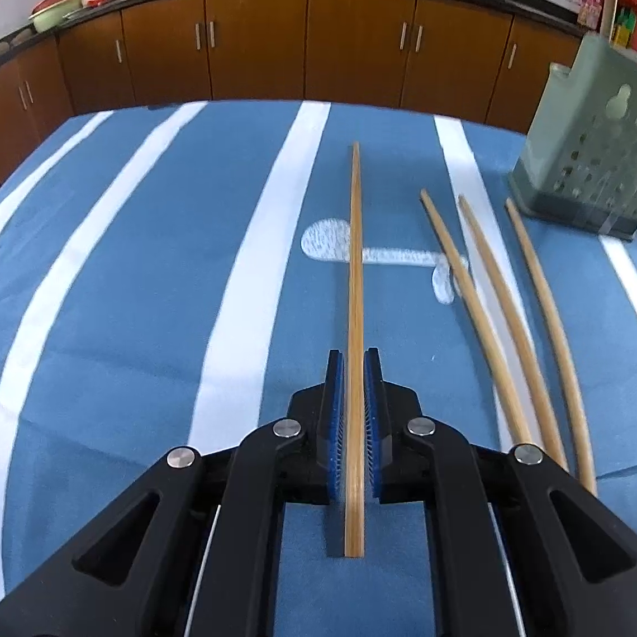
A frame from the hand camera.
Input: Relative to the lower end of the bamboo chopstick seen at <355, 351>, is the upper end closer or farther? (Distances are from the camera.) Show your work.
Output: Ends: upper <356, 142>; lower <354, 557>
Axis, lower to upper (right, down, forward): [0.07, -0.81, 0.58]
Result: farther
